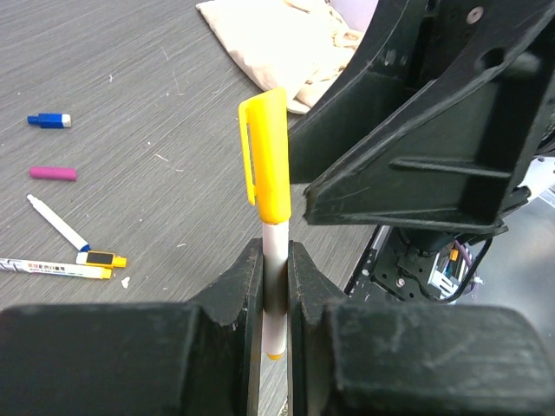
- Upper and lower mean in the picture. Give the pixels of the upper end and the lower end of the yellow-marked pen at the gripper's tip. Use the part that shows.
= (266, 89) and (279, 358)
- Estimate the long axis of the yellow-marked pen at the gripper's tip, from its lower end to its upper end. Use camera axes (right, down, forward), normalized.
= [-0.04, -0.90, -0.43]
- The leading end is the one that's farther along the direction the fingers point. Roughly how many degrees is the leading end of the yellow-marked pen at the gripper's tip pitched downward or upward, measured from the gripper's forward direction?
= 65° up
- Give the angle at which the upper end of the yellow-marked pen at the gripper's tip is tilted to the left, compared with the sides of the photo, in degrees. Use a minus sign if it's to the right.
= 3
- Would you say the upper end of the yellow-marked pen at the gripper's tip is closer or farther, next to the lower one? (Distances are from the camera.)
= closer
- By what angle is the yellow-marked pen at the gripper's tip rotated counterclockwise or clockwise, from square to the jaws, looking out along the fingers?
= 3° CCW
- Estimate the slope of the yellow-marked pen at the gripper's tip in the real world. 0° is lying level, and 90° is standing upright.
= 50°
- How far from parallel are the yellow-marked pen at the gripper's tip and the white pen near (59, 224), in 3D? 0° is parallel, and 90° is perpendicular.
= 56°
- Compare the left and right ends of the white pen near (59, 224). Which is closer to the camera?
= right
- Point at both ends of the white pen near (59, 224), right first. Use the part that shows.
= (88, 251) and (28, 195)
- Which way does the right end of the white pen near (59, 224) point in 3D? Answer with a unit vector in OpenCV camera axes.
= [0.77, 0.63, -0.11]
